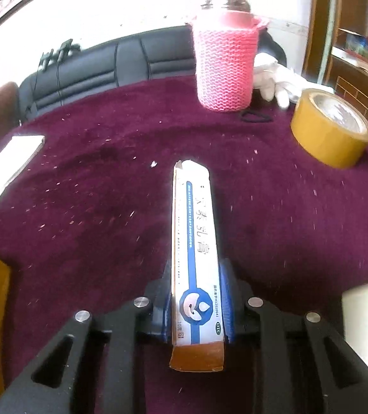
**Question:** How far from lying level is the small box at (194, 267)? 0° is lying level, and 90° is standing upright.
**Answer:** 4 degrees.

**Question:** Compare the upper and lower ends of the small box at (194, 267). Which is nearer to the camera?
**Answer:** The lower end.

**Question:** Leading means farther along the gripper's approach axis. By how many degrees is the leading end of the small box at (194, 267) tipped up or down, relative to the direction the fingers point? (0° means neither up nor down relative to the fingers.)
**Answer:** 38 degrees up.

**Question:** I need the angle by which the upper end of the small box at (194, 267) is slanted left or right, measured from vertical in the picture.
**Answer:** 4 degrees left.

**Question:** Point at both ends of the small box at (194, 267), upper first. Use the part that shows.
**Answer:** (187, 160) and (203, 372)

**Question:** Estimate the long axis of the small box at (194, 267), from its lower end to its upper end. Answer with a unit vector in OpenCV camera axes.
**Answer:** [-0.04, -0.78, 0.63]

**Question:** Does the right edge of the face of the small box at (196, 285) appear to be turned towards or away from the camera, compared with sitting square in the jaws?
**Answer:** Away from the camera.

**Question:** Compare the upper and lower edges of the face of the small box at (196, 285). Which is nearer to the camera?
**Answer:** The lower edge.

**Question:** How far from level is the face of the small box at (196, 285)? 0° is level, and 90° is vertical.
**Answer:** 15 degrees.

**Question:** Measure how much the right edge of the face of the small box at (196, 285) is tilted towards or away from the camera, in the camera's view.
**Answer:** 13 degrees away from the camera.

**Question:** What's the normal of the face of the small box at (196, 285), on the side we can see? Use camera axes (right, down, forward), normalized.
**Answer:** [0.17, -0.63, -0.76]

